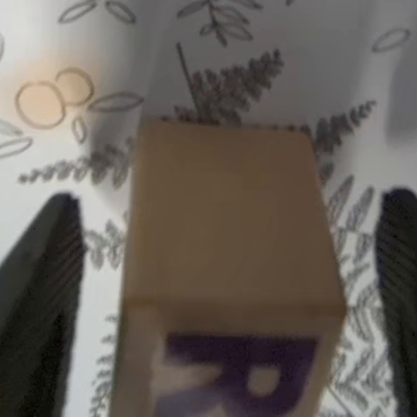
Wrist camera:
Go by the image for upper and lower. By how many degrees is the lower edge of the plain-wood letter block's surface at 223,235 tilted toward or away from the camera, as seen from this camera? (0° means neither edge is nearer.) 40° toward
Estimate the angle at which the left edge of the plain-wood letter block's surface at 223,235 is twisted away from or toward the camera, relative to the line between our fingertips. 9° toward
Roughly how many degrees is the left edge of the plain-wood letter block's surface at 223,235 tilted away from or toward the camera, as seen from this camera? 11° toward
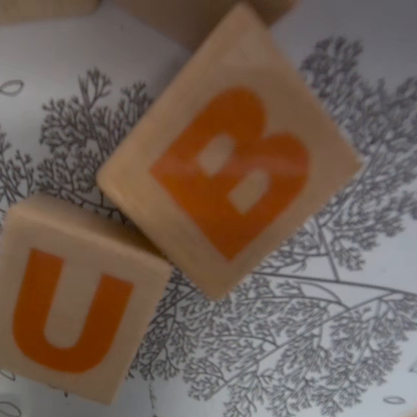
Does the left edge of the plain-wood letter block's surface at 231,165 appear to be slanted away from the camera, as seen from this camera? No
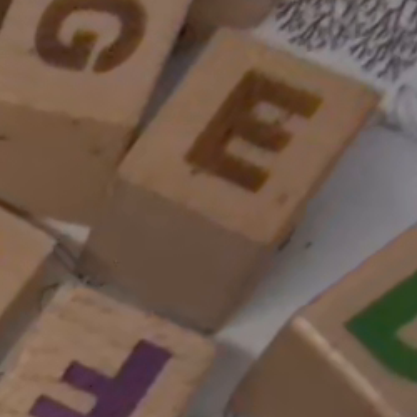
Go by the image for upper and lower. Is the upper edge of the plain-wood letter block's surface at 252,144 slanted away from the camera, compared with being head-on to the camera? Yes
